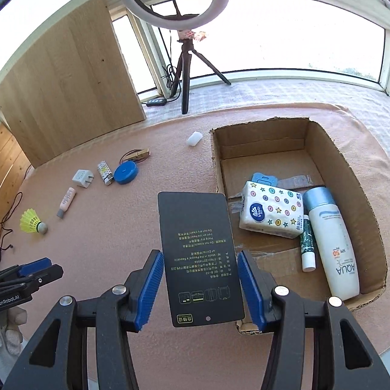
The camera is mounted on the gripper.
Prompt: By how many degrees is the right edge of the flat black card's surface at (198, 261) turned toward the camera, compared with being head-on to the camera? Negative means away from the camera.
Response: 1

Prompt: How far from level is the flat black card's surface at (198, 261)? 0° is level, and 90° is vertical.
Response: 16°

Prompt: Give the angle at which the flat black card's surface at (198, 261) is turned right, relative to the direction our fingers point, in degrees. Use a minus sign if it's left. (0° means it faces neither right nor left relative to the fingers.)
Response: -2

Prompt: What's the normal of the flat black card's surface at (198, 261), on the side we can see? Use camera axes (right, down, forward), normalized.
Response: [-0.04, -0.41, -0.91]

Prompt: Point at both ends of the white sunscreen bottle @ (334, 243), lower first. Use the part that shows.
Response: (345, 300) and (315, 187)

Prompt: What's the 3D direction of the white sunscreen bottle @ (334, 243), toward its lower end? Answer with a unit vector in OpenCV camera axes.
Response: [-0.02, 0.80, -0.60]

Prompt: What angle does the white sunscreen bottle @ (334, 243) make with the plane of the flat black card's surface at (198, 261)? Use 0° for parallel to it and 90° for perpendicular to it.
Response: 13°

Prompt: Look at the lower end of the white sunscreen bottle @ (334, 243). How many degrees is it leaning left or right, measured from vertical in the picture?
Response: 15° right

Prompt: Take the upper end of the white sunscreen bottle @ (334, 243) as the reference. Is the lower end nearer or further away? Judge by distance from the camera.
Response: nearer

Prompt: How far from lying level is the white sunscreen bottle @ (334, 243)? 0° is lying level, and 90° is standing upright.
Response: 2°

